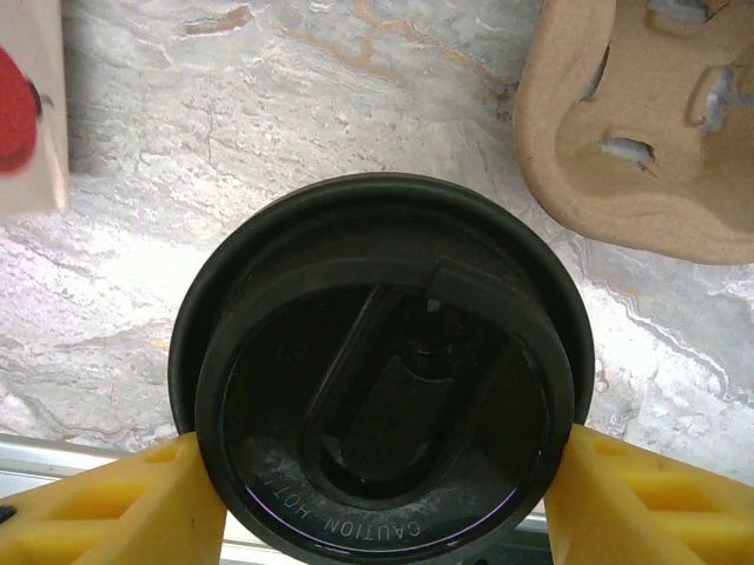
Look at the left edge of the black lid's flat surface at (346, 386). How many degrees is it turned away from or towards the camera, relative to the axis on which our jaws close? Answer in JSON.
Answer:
{"direction": "towards", "degrees": 1}
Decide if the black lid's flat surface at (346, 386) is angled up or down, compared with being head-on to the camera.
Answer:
Down
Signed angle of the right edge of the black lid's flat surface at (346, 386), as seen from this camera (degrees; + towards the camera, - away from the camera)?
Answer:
3
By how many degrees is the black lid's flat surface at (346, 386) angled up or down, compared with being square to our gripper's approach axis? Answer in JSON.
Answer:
{"direction": "up", "degrees": 7}
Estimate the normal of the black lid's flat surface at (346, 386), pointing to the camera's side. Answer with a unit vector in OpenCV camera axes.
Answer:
(0.01, 0.32, -0.95)
